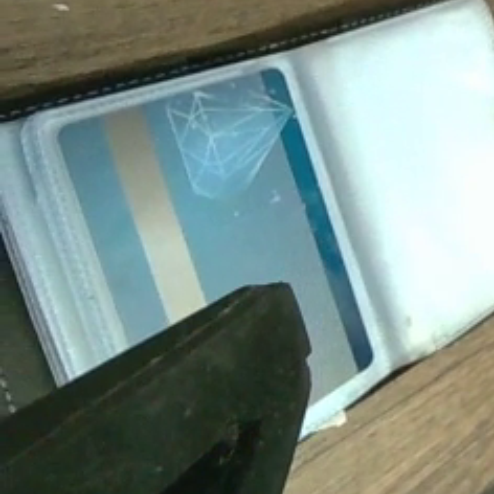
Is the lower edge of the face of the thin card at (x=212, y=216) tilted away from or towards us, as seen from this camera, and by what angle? 3° towards
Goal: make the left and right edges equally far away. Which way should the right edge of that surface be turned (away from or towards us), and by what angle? Turn it 26° towards us
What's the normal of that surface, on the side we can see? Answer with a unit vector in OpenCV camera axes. [0.47, -0.02, -0.88]
